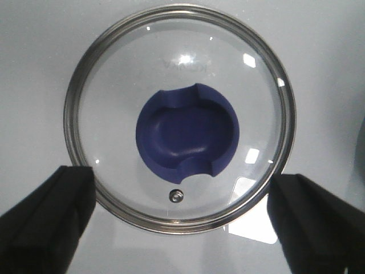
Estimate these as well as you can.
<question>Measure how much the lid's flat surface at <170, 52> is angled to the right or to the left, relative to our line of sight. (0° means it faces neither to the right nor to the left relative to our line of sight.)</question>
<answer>1 deg right.</answer>
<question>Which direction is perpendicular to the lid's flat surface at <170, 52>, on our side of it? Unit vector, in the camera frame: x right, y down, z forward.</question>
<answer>[0.06, 0.13, -0.99]</answer>
